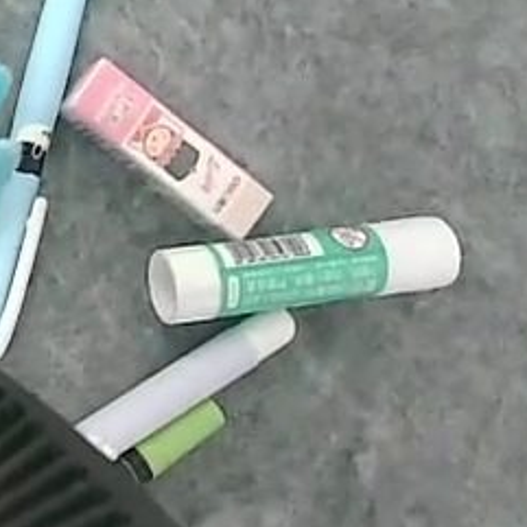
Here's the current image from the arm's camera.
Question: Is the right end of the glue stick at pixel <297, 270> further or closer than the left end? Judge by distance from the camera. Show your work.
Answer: Ends: right <460, 251>; left <149, 288>
Axis, left to right (right, down, forward): (0.88, -0.12, 0.45)
Result: Further.

